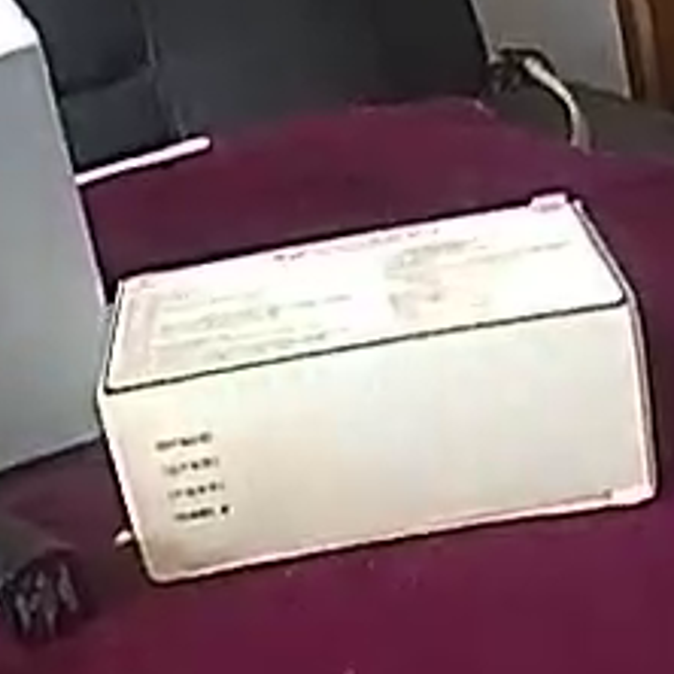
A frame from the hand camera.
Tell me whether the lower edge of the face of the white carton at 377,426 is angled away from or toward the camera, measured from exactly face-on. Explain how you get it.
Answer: Normal (right, down, forward): x=0.03, y=0.28, z=-0.96
Result: Away.
